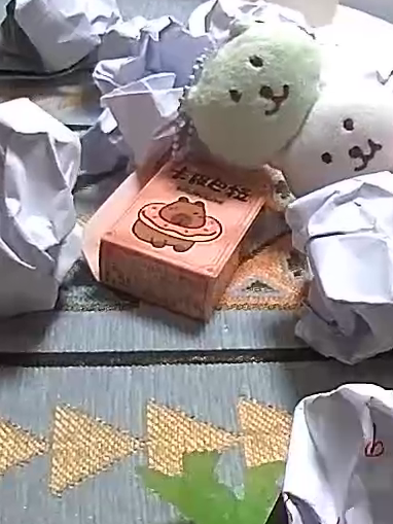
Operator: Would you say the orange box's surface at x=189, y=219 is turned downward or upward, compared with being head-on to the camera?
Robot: Upward
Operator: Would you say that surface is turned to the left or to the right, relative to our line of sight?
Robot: To the right
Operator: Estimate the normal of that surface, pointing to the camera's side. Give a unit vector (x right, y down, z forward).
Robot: [0.10, -0.74, -0.66]
